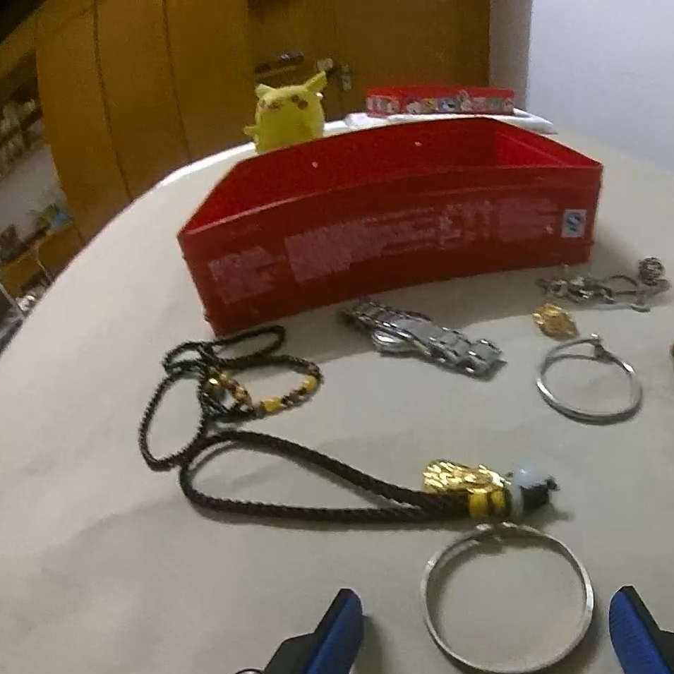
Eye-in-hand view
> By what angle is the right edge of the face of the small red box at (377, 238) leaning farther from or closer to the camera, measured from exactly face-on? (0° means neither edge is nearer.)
8 degrees farther from the camera.
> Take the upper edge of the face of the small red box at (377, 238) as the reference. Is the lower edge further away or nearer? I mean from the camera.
Further away.
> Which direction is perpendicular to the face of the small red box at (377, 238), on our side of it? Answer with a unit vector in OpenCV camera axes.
x=0.07, y=0.53, z=-0.84
